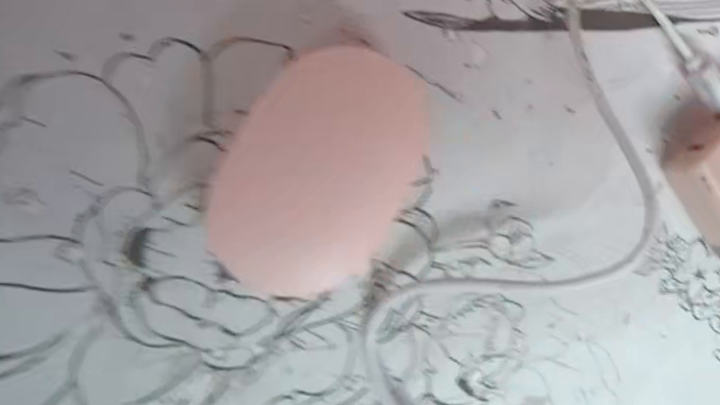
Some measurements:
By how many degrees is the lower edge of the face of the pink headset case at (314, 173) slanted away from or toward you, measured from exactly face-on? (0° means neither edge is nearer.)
away by 1 deg

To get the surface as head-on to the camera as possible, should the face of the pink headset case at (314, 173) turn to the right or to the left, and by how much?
turn it left by 4 deg

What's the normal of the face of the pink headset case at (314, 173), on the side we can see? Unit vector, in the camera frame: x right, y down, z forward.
(0.12, 0.05, -0.99)

